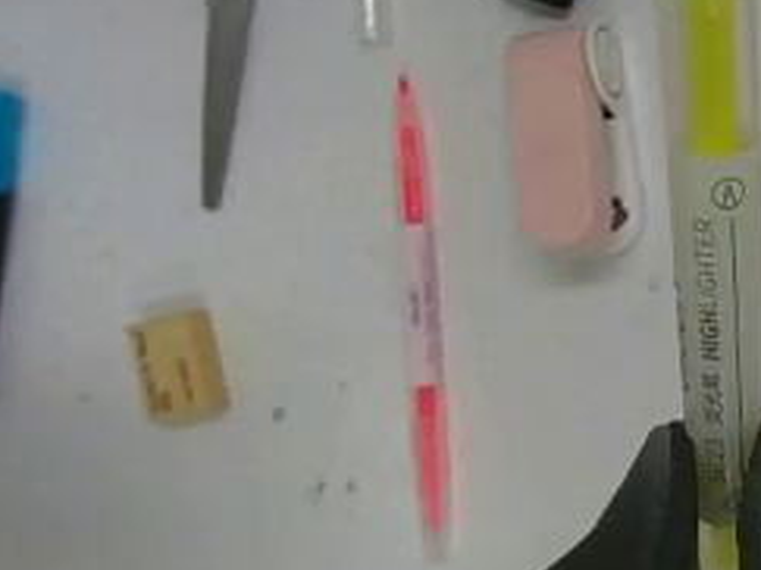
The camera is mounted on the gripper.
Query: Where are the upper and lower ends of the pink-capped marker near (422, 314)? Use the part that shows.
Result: (407, 76) and (439, 552)
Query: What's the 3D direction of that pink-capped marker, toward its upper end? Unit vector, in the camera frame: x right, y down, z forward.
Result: (-0.06, -1.00, -0.04)
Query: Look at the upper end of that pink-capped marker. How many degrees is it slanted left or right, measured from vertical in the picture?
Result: 4° left
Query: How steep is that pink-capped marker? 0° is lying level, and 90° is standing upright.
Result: 1°
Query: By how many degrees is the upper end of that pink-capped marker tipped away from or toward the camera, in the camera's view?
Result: 4° toward
